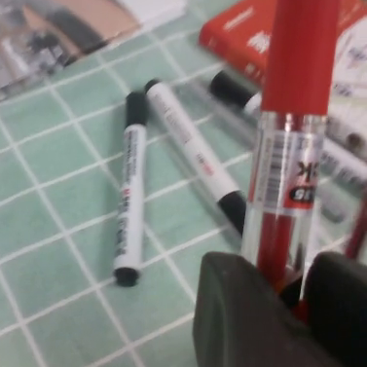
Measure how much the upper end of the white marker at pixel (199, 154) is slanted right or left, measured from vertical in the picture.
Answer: left by 35°
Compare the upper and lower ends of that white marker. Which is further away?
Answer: upper
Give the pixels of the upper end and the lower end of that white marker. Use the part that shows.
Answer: (149, 82) and (250, 228)
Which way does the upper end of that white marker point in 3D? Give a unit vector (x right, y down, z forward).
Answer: (-0.47, -0.75, 0.47)
